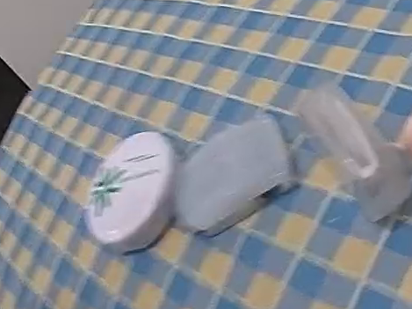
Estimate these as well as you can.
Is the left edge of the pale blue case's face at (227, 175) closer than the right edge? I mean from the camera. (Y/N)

N

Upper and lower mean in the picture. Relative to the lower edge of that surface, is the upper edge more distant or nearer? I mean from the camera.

More distant.

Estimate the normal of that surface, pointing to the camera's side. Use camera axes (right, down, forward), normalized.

(-0.56, -0.50, -0.66)

